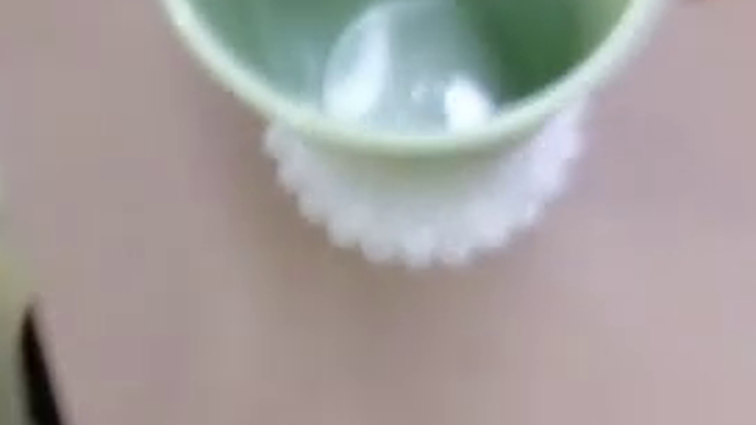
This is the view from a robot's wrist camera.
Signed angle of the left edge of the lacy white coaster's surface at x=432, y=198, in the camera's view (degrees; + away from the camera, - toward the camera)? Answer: 0
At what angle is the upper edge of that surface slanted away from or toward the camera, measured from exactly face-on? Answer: 4° away from the camera
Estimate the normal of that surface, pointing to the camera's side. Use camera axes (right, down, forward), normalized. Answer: x=-0.05, y=-0.06, z=-1.00
